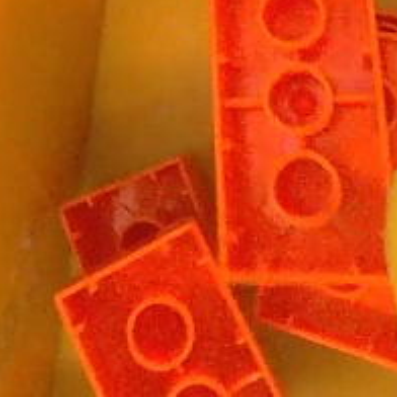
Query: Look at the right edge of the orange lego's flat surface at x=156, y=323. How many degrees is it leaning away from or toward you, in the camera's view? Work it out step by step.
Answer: Normal (right, down, forward): x=-0.09, y=0.15, z=-0.98
Result: 8° toward me
